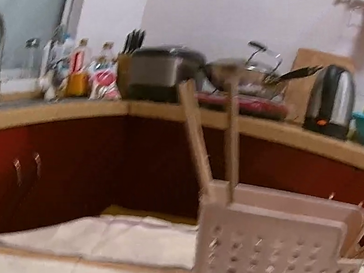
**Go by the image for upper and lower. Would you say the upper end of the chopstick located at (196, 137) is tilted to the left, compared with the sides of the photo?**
yes

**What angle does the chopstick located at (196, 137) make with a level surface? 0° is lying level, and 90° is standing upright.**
69 degrees

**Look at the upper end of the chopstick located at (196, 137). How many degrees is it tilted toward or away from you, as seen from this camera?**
toward by 4 degrees

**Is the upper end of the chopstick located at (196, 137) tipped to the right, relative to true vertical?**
no

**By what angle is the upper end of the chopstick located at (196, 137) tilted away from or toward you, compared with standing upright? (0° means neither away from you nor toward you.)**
away by 5 degrees

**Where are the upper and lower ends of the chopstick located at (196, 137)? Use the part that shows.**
(184, 80) and (208, 195)

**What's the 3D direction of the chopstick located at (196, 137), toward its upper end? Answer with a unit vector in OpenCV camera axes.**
x=-0.22, y=-0.97, z=-0.05

